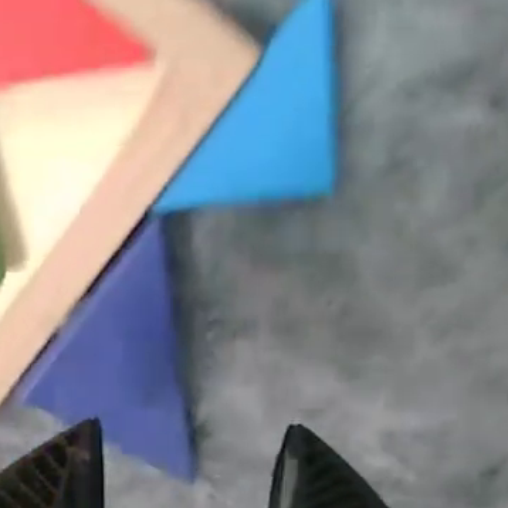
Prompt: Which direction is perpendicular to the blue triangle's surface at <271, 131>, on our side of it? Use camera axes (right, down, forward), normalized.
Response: x=0.07, y=0.36, z=-0.93

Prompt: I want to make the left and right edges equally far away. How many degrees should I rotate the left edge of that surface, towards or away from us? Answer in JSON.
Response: {"turn": "away", "degrees": 6}

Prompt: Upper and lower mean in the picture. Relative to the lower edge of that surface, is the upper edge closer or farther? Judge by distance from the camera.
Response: Closer

